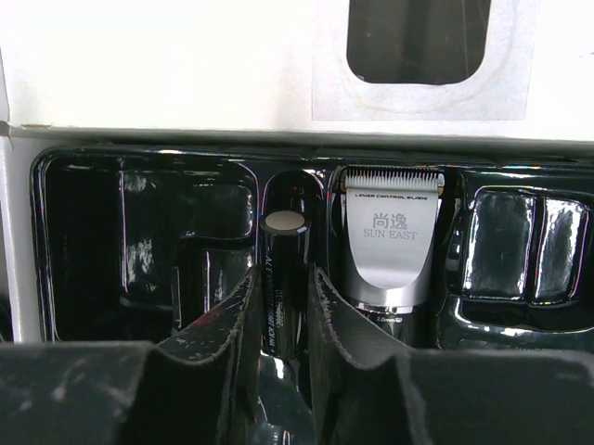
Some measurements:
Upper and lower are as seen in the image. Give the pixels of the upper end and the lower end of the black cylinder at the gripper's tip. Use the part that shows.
(284, 210) and (284, 358)
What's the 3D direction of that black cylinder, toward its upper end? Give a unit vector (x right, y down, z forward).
(0.01, -0.90, -0.43)
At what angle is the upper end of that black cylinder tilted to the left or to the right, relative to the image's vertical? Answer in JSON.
{"direction": "none", "degrees": 0}
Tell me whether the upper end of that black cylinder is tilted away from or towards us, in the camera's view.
towards
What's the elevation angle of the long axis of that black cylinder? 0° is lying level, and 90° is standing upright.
11°
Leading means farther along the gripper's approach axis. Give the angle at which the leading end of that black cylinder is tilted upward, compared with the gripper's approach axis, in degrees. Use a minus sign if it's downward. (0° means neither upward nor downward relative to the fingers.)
66
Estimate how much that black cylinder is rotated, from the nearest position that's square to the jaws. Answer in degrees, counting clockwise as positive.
0
